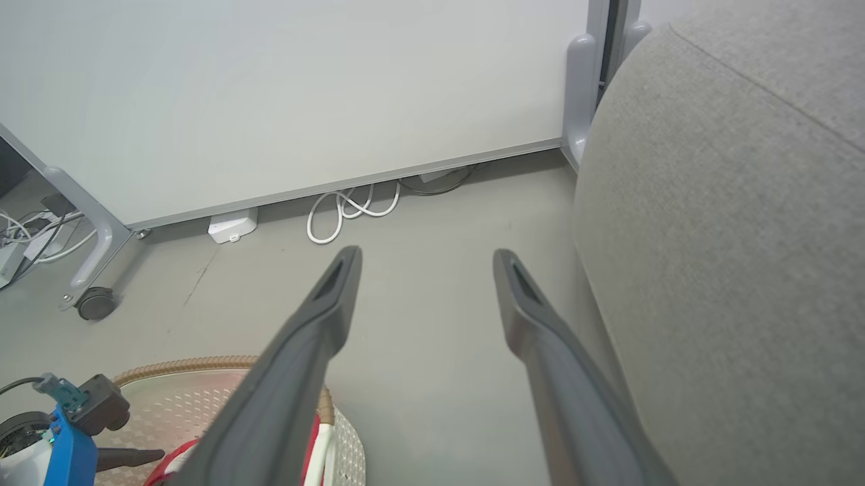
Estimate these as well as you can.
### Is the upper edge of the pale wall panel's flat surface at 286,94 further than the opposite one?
Nope.

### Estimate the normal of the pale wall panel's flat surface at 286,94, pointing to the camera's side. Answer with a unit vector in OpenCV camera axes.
[0.04, 0.73, -0.68]

